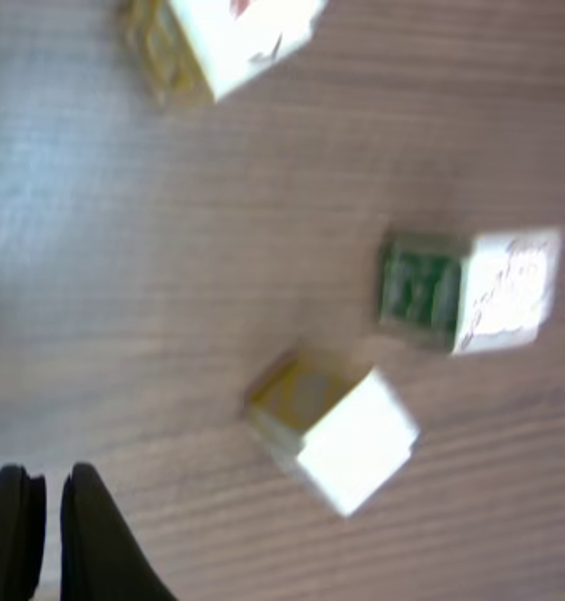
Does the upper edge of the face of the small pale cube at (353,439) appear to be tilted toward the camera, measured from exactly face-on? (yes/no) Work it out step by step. Normal (right, down, forward): [0.60, 0.24, -0.77]
Result: yes
